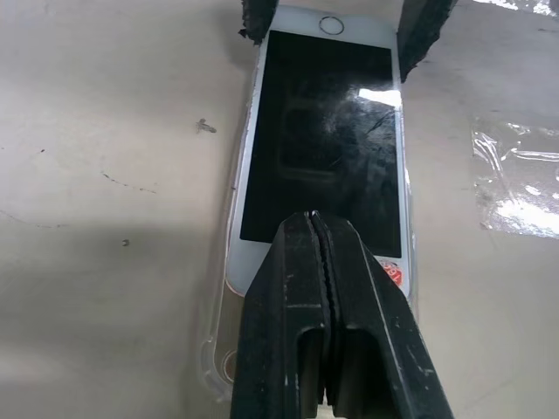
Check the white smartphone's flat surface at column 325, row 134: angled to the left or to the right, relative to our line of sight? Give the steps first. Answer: Normal (right, down, forward): x=0.08, y=-0.35, z=-0.93
Result: Right
